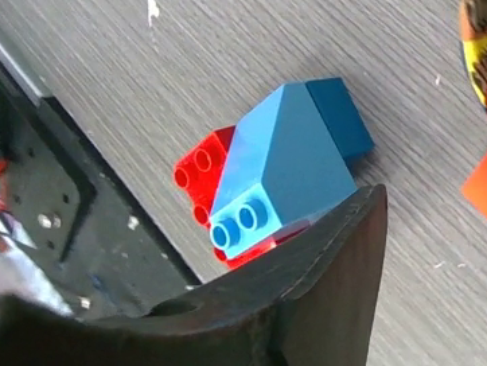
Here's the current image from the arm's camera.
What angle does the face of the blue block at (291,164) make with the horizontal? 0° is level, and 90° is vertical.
89°
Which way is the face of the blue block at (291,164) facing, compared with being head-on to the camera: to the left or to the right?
Right
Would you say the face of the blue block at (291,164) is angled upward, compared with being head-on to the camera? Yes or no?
Yes
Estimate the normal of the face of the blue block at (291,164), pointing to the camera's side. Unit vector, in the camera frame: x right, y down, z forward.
x=0.49, y=-0.40, z=-0.78
